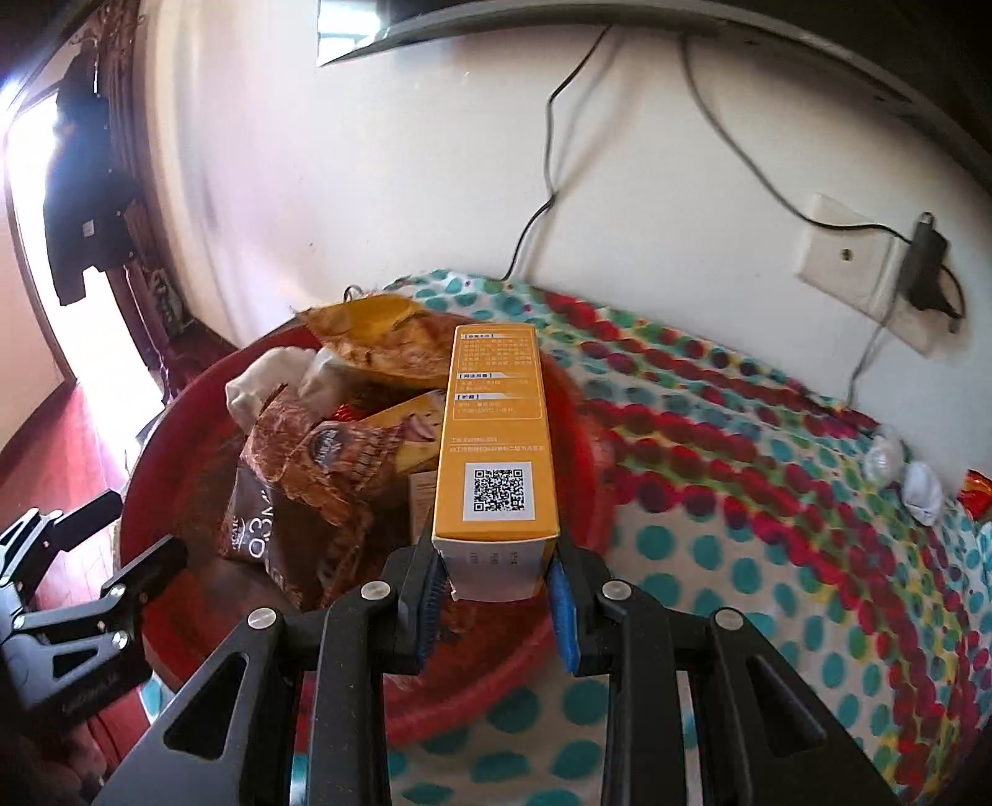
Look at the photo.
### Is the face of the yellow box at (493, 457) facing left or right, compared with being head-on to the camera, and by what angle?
left by 2 deg

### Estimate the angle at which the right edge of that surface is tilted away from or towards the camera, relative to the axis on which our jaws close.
towards by 2 deg

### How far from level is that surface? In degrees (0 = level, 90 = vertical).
7 deg

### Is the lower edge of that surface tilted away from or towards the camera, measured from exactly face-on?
towards

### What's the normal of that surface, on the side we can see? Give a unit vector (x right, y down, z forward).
x=-0.02, y=-0.68, z=-0.74

